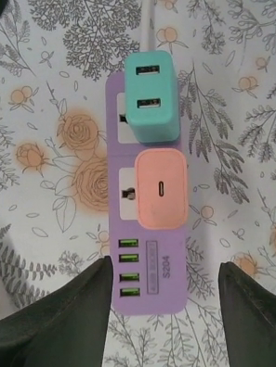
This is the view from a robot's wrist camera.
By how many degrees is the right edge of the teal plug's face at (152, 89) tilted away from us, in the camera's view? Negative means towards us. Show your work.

Normal (right, down, forward): x=-0.06, y=-0.16, z=-0.99
Result: -1

